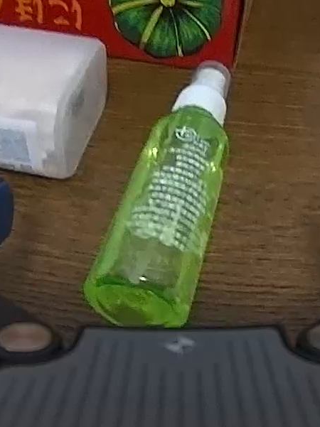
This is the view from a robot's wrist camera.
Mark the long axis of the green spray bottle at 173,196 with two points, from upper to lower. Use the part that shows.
210,61 and 135,329
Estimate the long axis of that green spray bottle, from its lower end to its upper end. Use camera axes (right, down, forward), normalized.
x=0.22, y=-0.74, z=0.63
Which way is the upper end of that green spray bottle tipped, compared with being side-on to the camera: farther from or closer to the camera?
Farther.
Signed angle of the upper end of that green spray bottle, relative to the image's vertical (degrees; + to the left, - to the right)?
-16
